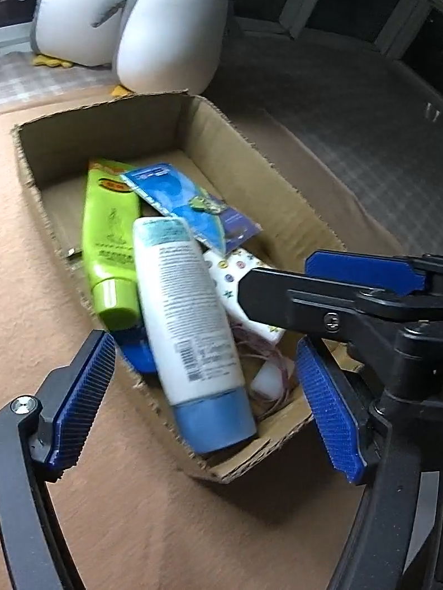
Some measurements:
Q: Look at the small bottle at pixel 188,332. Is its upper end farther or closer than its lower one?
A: Farther.
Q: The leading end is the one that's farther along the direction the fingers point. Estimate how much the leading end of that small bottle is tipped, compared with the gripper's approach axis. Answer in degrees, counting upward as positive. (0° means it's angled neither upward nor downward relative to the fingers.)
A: 48
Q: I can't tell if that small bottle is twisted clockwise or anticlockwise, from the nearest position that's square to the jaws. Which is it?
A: Anticlockwise.
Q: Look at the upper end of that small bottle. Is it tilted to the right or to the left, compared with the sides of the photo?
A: Left.
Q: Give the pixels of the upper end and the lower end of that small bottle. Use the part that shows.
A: 156,214 and 223,448
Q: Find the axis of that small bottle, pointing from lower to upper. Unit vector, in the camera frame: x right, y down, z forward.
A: [-0.30, -0.91, 0.28]
